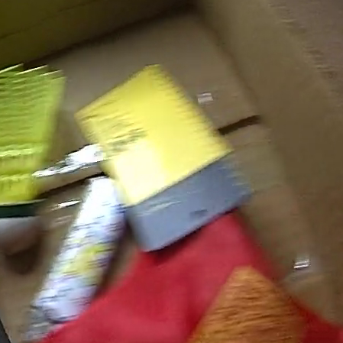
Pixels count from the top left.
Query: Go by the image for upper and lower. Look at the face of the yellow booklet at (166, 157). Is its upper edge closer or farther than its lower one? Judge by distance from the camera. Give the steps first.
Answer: Normal (right, down, forward): [-0.19, -0.63, -0.76]
Result: Farther
